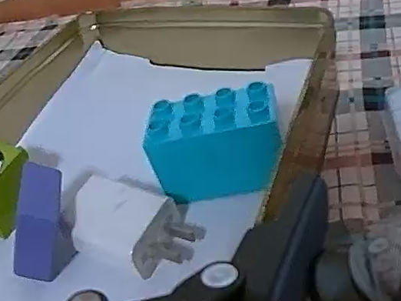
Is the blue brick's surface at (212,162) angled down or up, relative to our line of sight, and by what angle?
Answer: down by 39°
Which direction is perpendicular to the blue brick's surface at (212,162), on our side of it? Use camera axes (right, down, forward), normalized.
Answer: x=-0.08, y=0.61, z=-0.79
